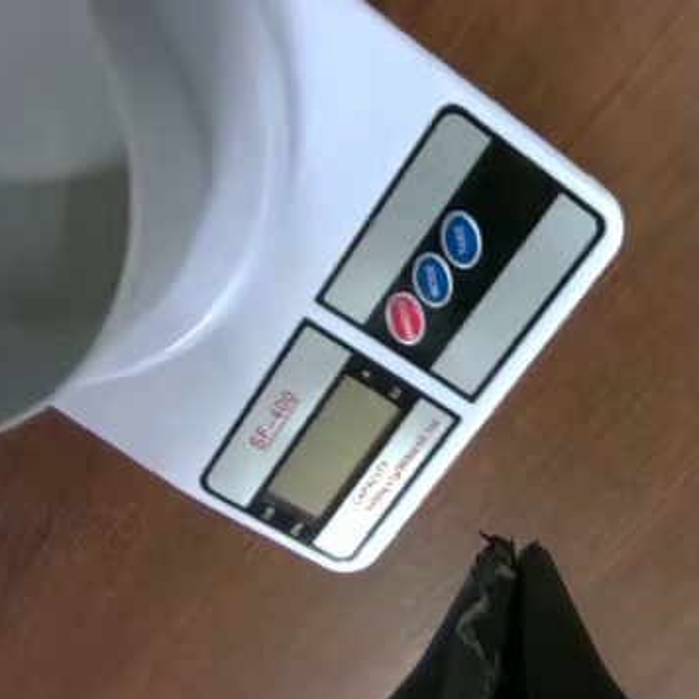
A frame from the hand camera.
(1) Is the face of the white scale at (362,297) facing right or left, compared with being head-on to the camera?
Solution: Left
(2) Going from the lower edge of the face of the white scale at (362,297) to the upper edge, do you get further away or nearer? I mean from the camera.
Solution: Nearer
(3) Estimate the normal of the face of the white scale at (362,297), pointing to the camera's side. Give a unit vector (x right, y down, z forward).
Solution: x=-0.22, y=0.31, z=-0.92
